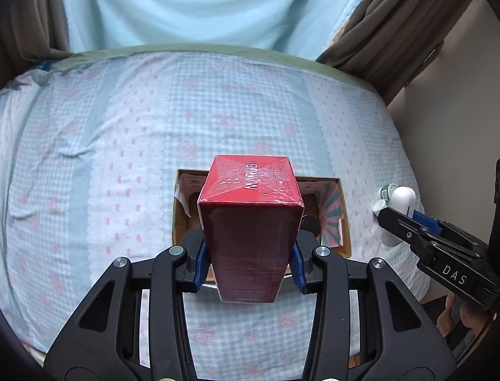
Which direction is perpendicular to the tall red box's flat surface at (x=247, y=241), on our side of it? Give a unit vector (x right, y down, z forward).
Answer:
[0.03, 0.55, -0.83]
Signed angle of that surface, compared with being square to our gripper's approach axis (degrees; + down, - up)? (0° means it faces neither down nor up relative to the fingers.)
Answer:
11
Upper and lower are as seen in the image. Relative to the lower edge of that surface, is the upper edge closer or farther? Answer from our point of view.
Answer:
closer
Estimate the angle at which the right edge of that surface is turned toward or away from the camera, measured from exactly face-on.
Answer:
2 degrees away
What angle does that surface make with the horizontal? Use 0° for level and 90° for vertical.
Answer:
50 degrees
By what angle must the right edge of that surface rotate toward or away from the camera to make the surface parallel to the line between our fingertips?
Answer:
turn it 1 degree toward the camera
